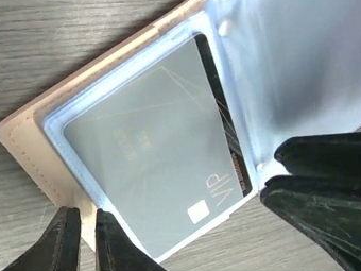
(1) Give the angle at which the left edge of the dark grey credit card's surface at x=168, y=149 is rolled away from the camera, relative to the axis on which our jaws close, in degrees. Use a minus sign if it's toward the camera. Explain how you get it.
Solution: Normal (right, down, forward): (0.50, 0.45, -0.74)
Line between the fingertips: (0.98, 0.01, 0.21)
Result: -20
